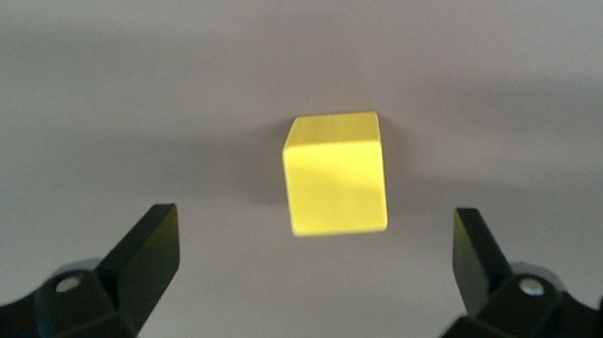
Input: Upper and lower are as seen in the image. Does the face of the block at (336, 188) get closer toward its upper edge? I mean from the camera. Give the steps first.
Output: Normal (right, down, forward): [-0.10, 0.37, -0.92]
Result: yes
